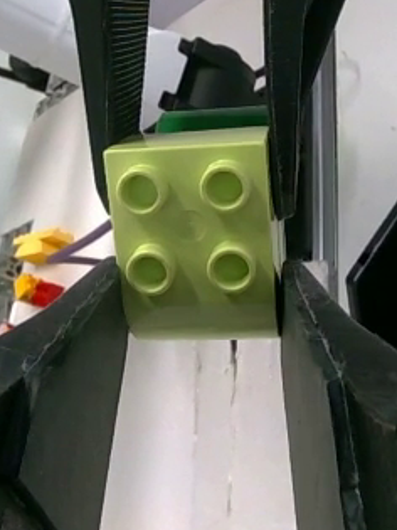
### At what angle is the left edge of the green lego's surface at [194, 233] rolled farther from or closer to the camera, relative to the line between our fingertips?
1° farther from the camera

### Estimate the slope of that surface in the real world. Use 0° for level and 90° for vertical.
60°

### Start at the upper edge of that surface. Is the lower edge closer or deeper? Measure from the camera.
deeper

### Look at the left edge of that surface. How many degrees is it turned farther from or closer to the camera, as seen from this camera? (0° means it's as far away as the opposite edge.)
5° farther from the camera

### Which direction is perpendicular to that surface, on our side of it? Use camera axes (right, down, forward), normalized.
[-0.07, 0.34, -0.94]

